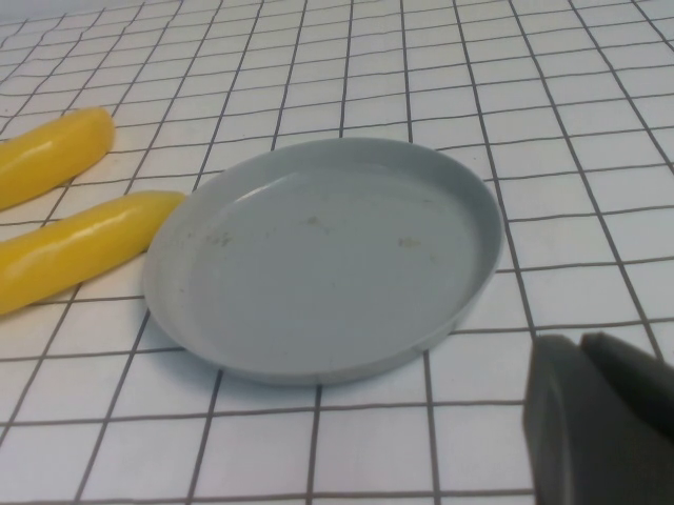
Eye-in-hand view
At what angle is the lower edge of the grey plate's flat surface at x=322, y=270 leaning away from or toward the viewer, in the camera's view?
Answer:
toward by 48°
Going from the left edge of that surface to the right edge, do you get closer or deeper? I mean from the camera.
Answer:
closer
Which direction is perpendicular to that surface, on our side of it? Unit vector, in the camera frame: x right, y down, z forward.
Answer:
x=-0.14, y=-0.75, z=-0.64
